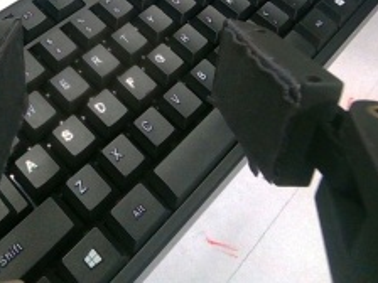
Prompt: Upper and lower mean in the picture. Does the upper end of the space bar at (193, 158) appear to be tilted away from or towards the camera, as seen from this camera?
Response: away from the camera

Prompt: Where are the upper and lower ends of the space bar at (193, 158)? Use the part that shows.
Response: (229, 120) and (158, 195)

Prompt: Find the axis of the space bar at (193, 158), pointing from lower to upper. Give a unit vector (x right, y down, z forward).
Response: x=0.61, y=-0.63, z=0.47

